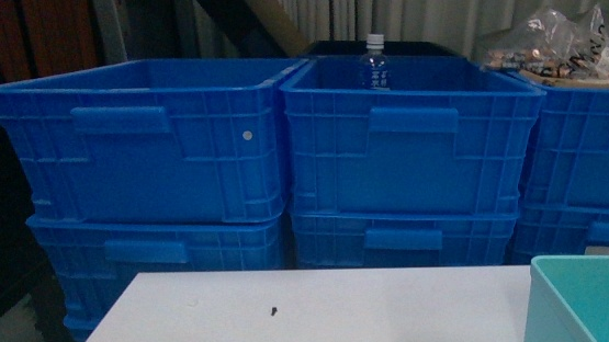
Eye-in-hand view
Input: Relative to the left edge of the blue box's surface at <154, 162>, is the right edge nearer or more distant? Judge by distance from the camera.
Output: nearer
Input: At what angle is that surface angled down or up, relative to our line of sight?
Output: 21° down
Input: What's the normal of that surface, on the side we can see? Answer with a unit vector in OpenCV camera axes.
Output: (-0.10, 0.33, -0.94)
